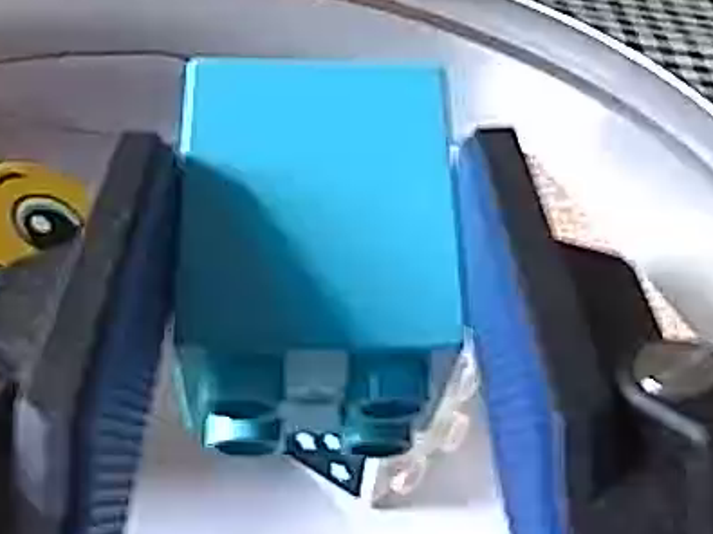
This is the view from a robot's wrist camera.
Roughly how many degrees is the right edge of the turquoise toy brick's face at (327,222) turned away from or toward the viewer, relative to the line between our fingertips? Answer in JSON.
{"direction": "none", "degrees": 0}
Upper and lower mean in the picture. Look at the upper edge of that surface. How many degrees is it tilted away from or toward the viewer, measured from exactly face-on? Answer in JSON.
{"direction": "away", "degrees": 21}
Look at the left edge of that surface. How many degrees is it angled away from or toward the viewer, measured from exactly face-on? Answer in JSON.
{"direction": "toward", "degrees": 1}
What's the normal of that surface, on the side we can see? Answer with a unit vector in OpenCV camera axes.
x=0.05, y=-0.32, z=-0.95
